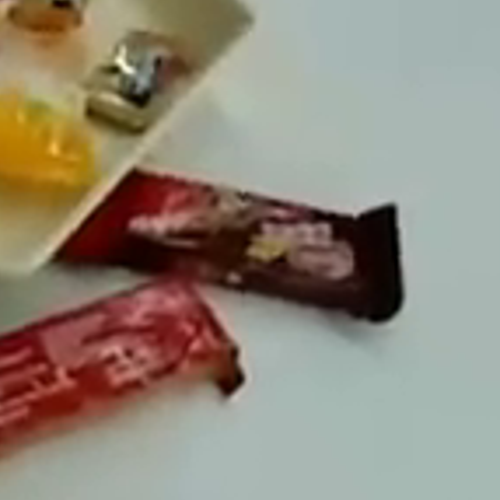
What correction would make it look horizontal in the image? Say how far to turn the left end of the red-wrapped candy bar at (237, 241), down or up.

turn it 10 deg down

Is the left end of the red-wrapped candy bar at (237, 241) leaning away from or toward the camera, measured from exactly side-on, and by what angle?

7 deg toward the camera

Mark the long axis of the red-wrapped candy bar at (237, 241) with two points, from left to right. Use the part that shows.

(63, 213) and (408, 274)

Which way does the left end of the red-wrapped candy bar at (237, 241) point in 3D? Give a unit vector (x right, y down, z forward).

x=-0.98, y=-0.17, z=-0.14

